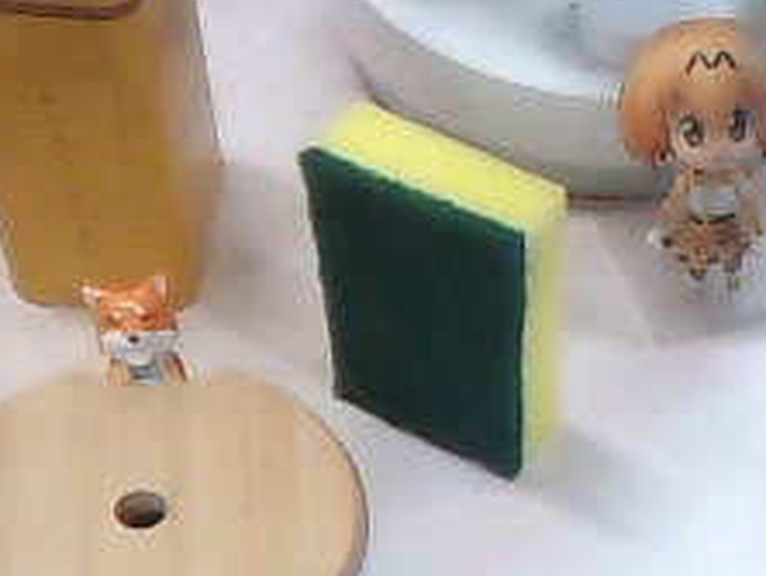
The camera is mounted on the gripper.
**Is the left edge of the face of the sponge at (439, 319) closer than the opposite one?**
No.

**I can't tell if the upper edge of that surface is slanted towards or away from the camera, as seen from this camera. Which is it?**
Towards.

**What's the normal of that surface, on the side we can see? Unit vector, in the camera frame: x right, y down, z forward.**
x=-0.51, y=0.60, z=-0.62

